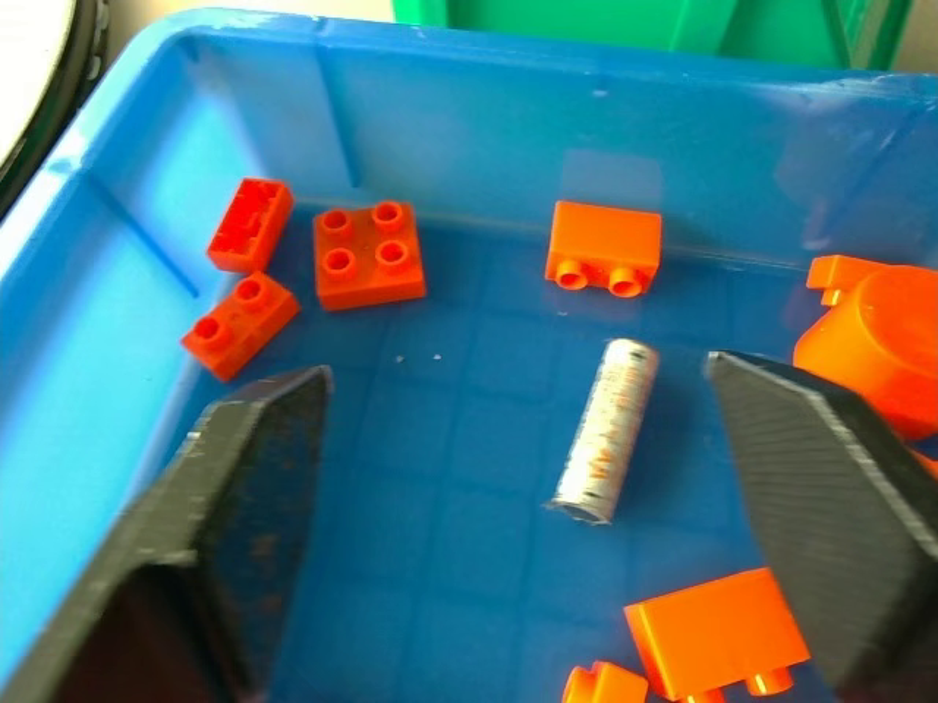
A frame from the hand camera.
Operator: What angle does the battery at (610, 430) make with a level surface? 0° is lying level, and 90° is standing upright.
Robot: 1°
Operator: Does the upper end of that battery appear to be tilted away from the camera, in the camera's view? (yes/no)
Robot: Yes
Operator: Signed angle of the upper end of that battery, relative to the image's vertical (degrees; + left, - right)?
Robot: -18
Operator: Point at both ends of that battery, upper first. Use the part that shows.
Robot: (638, 342) and (581, 520)
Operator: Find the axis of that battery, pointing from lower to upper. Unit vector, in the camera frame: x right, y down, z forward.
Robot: x=0.39, y=-0.81, z=0.44
